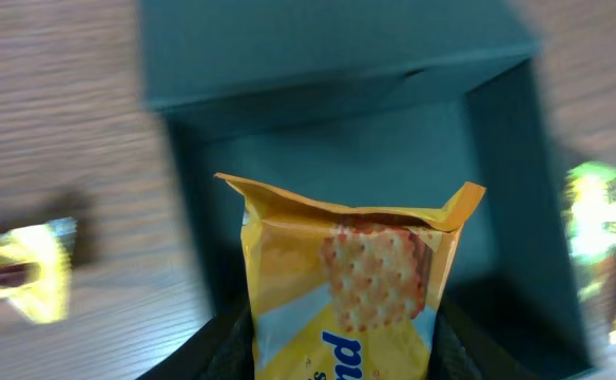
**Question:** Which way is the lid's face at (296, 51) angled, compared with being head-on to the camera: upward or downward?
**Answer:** up

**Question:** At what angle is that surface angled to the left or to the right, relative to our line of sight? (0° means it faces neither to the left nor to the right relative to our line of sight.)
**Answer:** left by 1 degree

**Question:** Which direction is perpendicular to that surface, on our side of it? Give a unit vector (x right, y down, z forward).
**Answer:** (-0.01, -0.44, -0.90)

